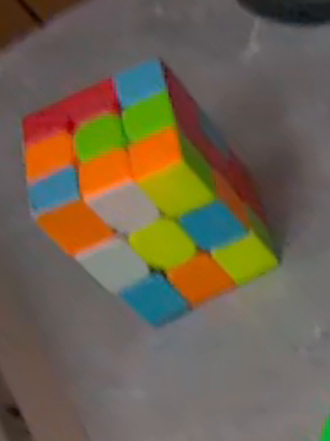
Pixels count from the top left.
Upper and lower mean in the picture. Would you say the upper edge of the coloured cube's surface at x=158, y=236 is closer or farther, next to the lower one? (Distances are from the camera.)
Closer.

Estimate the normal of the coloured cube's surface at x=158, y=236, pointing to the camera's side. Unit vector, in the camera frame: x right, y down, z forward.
[0.11, 0.62, -0.78]

